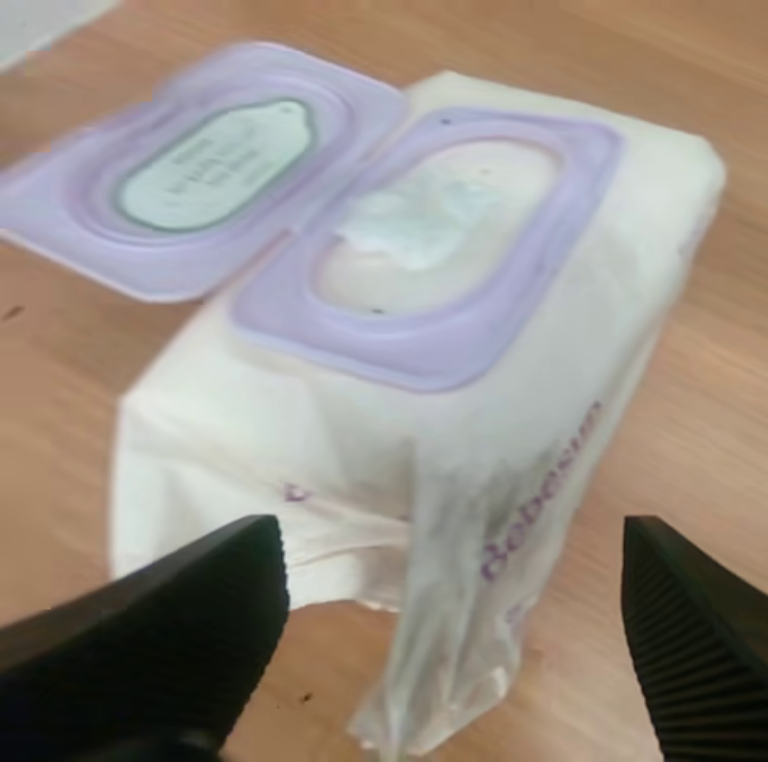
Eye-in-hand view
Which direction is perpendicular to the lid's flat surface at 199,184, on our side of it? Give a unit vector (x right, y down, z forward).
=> (-0.05, -0.57, -0.82)
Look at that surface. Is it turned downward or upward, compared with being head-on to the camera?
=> Up.
